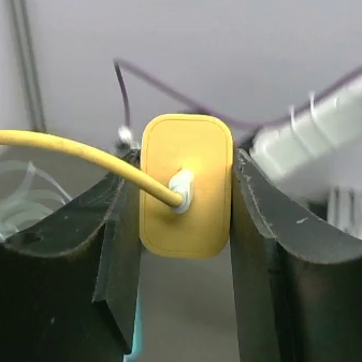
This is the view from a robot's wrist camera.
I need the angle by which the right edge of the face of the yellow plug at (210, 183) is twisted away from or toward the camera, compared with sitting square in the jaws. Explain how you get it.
Normal (right, down, forward): [-0.06, 0.12, -0.99]
Line between the fingertips: [1.00, 0.00, -0.03]
Result: 2 degrees toward the camera
